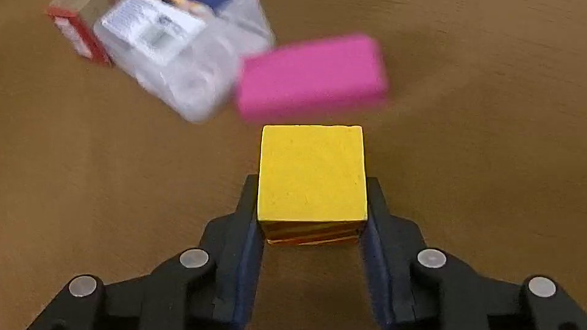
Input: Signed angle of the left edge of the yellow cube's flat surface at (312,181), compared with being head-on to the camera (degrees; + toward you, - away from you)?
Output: -6
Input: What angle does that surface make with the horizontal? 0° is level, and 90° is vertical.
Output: 5°
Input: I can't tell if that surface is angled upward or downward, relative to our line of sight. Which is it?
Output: up
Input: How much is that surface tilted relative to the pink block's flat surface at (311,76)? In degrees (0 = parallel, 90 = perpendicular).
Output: 5°
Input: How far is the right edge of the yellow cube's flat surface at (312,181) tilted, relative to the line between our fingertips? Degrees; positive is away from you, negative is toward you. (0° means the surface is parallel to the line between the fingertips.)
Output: -5
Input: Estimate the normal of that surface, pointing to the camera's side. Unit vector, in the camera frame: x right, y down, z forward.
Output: x=-0.13, y=-0.45, z=-0.88
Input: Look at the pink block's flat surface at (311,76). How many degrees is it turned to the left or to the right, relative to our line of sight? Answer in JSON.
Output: {"direction": "left", "degrees": 12}
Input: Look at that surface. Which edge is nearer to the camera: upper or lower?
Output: lower
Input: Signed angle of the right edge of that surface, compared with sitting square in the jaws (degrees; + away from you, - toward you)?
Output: -10
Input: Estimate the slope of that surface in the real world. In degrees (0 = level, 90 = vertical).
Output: 3°
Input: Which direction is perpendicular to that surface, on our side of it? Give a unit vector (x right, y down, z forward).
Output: x=-0.21, y=-0.41, z=-0.89
